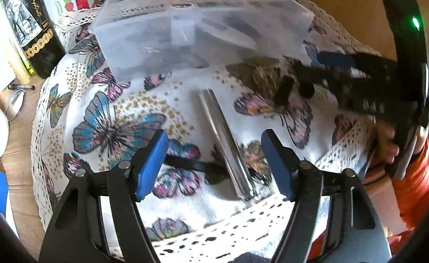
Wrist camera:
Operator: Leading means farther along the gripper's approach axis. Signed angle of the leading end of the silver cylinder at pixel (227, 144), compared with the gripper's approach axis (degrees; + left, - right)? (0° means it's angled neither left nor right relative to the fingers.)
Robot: 23
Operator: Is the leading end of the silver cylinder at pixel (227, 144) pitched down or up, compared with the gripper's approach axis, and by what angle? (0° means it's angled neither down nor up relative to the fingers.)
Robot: up by 34°
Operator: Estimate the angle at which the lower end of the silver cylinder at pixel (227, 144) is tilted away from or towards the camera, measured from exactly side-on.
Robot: towards the camera by 21°
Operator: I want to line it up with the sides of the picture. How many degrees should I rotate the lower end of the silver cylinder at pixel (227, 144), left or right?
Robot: turn it left by 23°
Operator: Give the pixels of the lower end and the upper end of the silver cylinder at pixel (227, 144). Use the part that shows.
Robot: (250, 198) and (204, 89)
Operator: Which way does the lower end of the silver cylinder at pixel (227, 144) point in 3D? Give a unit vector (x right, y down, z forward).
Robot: (0.34, 0.85, -0.40)
